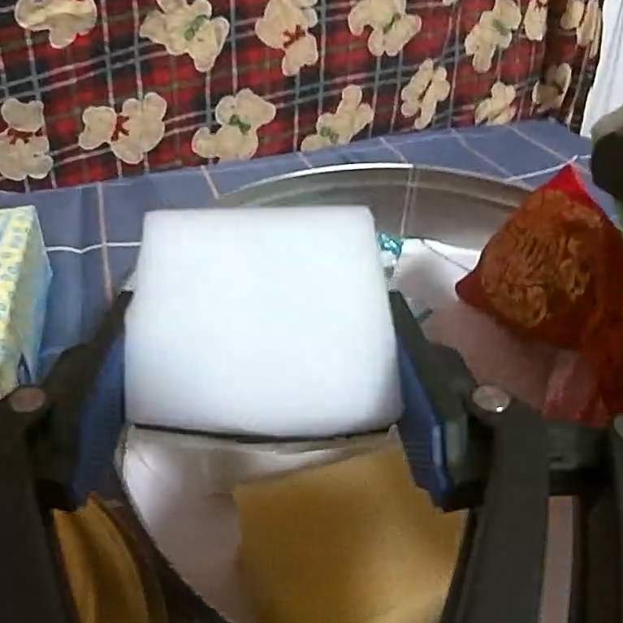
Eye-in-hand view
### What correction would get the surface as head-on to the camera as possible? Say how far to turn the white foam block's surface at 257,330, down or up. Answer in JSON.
{"turn": "down", "degrees": 20}

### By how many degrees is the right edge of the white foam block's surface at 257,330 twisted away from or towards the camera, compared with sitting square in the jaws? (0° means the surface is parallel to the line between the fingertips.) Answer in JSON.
{"direction": "away", "degrees": 1}

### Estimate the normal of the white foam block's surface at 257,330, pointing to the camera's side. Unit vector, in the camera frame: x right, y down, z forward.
x=0.11, y=-0.39, z=-0.92

